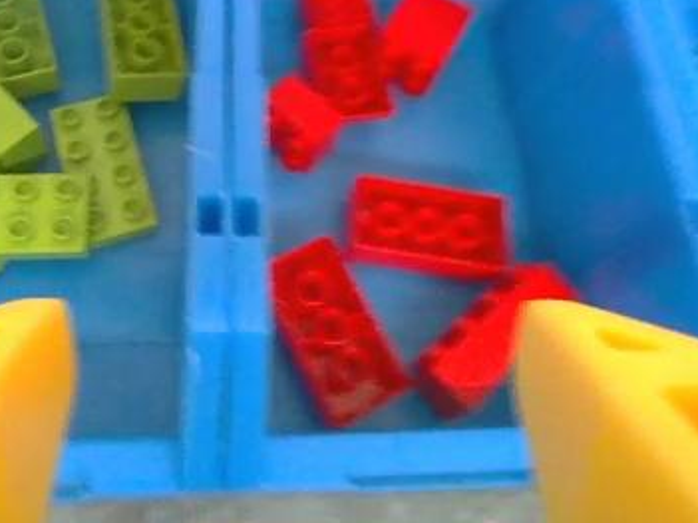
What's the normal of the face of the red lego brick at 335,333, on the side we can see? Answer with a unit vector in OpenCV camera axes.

x=0.17, y=-0.24, z=-0.96

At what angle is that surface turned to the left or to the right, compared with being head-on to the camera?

To the right by 9°.

